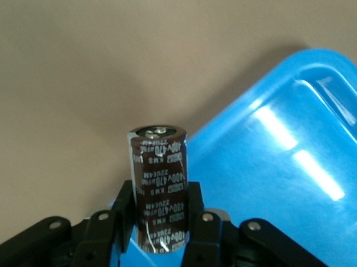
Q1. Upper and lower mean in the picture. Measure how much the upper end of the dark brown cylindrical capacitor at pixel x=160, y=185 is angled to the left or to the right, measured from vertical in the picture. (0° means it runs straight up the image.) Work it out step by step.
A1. Ends: upper x=156, y=125; lower x=164, y=253
Result: 3° to the left

